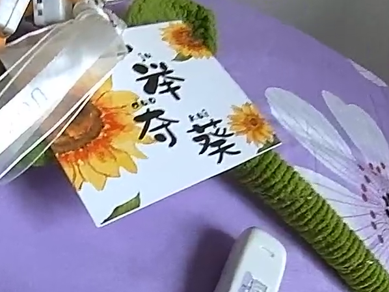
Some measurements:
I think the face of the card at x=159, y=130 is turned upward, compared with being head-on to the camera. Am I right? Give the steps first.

Normal (right, down, forward): x=0.45, y=-0.52, z=-0.73
Result: Yes

